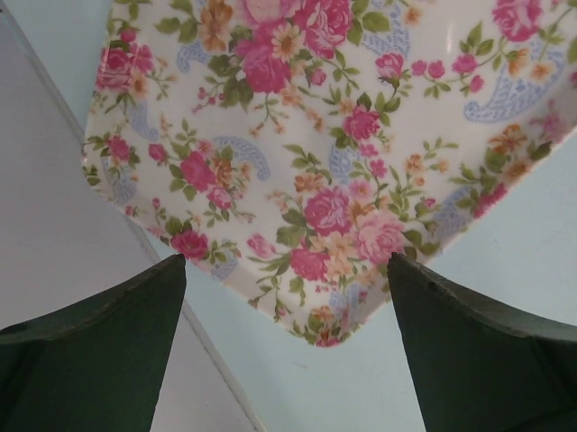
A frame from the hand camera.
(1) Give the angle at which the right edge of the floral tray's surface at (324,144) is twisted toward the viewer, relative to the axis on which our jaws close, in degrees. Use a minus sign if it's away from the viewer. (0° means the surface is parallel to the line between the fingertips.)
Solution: 19
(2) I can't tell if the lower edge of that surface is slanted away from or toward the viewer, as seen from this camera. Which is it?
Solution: Away.
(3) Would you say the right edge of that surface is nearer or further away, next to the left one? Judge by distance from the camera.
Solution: Nearer.
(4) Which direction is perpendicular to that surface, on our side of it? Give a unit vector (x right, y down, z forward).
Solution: [-0.33, 0.43, -0.84]
